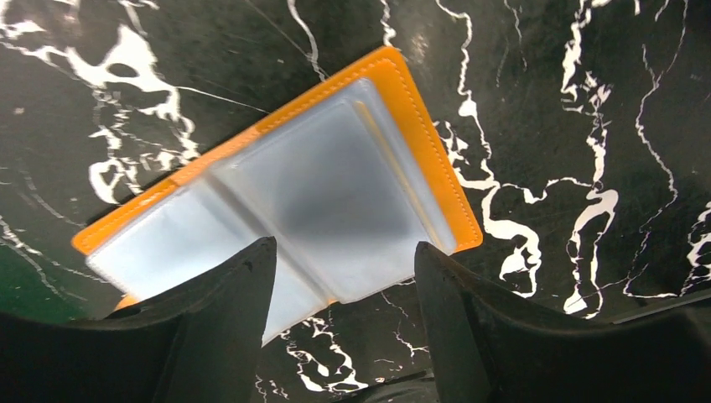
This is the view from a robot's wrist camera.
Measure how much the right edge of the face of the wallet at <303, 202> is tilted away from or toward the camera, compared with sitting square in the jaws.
Away by 5 degrees

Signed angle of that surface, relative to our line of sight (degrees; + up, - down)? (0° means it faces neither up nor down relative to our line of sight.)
-34

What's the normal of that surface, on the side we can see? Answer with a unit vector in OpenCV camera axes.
x=0.10, y=0.56, z=-0.82

